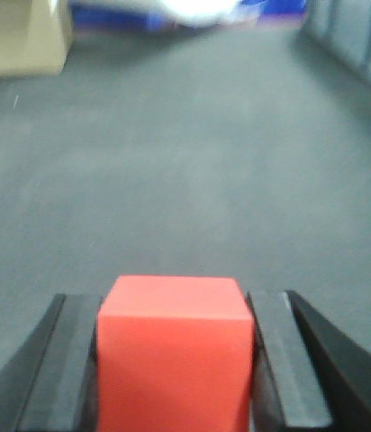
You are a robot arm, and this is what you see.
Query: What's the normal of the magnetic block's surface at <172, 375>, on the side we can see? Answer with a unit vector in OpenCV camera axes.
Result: (0.01, 0.24, -0.97)
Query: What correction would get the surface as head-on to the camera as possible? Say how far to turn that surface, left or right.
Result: turn it 2 degrees right
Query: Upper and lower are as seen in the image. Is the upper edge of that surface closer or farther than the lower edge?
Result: closer
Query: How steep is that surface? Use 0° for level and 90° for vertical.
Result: 65 degrees
